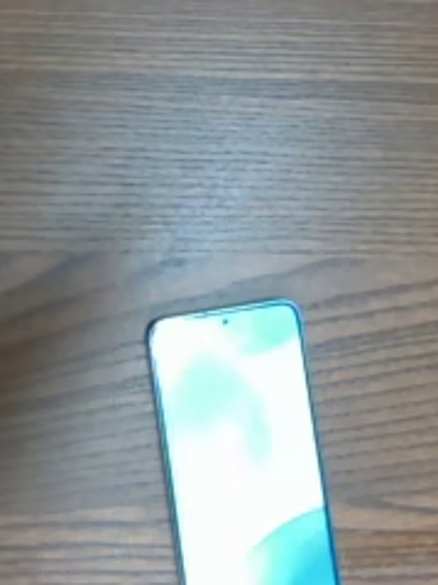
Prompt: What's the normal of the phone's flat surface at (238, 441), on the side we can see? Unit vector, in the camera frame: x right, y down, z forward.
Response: x=0.18, y=0.06, z=-0.98

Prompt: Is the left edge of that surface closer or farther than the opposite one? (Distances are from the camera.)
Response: closer

